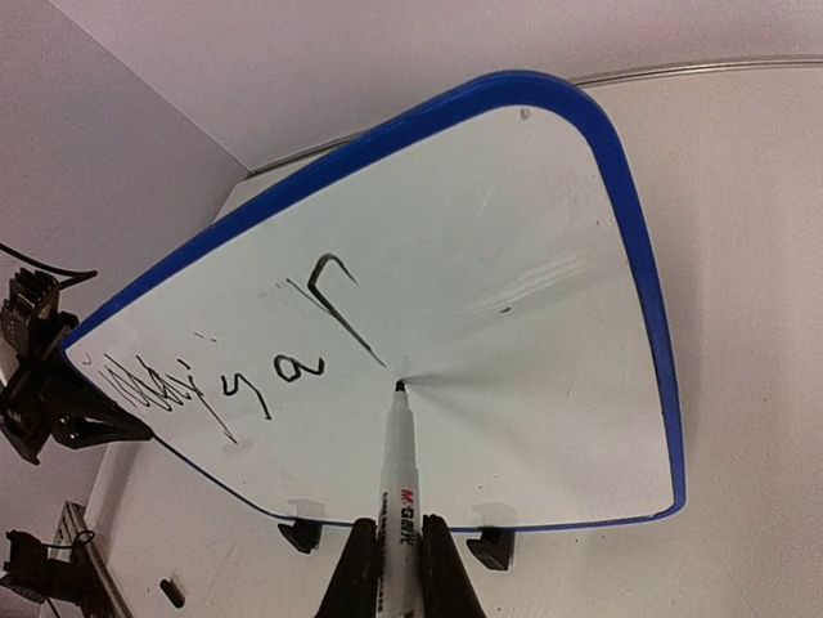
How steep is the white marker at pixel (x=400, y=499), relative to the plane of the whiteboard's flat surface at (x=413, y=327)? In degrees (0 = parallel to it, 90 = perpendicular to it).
63°
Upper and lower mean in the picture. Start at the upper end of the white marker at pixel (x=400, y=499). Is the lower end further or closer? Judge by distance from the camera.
closer
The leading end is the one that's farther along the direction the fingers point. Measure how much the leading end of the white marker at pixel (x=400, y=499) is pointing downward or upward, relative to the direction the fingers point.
5° downward
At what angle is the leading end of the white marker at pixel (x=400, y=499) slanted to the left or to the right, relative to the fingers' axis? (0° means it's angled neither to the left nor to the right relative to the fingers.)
1° to the right
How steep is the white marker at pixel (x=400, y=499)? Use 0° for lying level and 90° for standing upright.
28°
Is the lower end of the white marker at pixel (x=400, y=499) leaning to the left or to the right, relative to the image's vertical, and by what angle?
1° to the left
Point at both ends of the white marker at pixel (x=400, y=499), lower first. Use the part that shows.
(x=398, y=617) and (x=402, y=381)
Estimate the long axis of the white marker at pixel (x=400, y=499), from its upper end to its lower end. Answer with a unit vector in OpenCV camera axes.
(0.01, 0.36, -0.93)
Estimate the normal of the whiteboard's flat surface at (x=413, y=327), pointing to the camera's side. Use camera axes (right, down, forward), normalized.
(-0.21, 0.69, -0.69)
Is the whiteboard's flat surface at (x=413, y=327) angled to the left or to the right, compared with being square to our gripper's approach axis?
to the left
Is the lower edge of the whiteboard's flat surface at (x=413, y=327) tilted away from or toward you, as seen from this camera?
away from me
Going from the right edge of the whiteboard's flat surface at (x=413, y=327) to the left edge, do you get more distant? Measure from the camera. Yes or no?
yes
